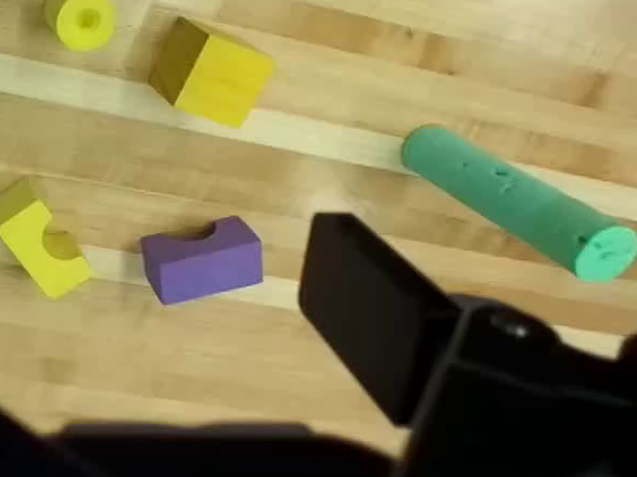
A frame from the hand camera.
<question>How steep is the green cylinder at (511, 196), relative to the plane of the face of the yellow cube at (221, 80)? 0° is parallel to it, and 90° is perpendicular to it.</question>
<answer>88 degrees</answer>
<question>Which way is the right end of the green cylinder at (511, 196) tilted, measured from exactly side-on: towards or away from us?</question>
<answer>towards</answer>
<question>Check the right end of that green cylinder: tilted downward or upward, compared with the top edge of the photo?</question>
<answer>down</answer>
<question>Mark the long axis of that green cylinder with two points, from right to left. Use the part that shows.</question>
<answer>(626, 268) and (410, 133)</answer>
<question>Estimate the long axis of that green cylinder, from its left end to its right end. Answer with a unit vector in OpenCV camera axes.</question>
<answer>x=0.49, y=0.51, z=-0.71</answer>
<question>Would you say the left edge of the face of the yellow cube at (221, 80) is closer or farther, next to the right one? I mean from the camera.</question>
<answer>closer</answer>
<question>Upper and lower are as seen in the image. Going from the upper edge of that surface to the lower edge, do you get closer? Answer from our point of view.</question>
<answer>nope</answer>
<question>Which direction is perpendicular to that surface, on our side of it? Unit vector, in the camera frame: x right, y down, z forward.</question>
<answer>x=0.47, y=0.49, z=-0.74</answer>
